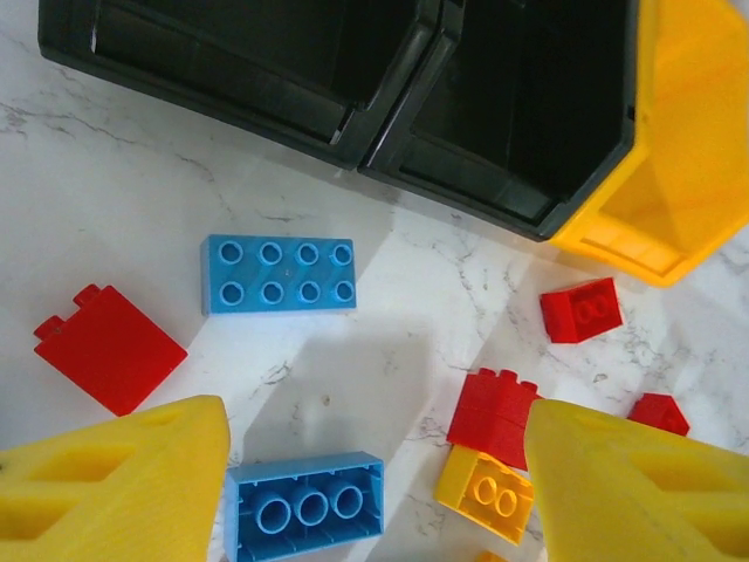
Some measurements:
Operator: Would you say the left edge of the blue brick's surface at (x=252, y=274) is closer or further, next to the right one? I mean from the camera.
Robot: Closer.
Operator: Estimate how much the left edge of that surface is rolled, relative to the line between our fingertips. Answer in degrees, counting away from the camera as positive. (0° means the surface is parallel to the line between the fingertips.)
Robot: -30
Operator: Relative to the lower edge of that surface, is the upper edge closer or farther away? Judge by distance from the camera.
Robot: Farther away.
